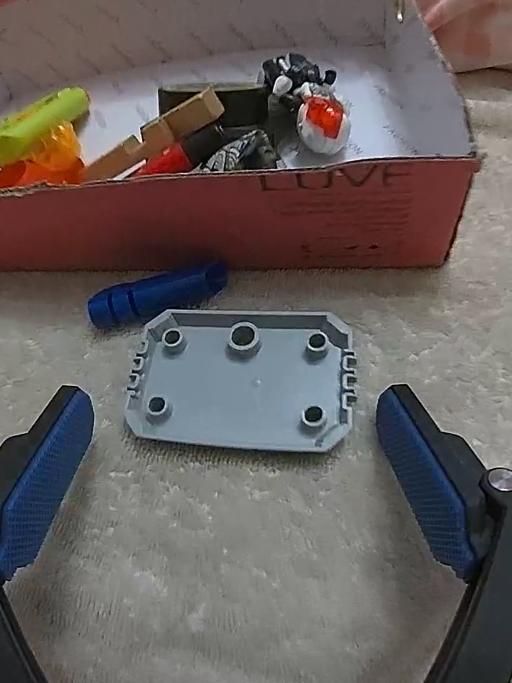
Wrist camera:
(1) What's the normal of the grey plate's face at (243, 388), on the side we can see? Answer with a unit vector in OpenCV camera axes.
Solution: (-0.14, -0.49, -0.86)
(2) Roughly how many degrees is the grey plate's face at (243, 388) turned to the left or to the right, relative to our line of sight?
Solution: 10° to the left
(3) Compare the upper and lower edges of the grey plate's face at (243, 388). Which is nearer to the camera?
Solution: The lower edge
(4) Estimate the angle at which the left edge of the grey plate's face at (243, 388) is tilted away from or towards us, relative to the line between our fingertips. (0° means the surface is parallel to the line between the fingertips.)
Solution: 10° away from us
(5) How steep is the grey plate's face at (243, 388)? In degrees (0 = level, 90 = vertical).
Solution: 1°
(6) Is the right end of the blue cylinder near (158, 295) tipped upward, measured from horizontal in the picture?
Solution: Yes
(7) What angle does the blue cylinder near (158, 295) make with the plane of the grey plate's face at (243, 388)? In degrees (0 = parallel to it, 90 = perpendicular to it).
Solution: 2°
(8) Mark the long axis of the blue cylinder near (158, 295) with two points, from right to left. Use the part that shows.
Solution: (229, 274) and (87, 315)
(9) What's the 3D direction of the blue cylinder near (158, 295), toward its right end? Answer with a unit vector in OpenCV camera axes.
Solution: (0.96, -0.29, 0.05)
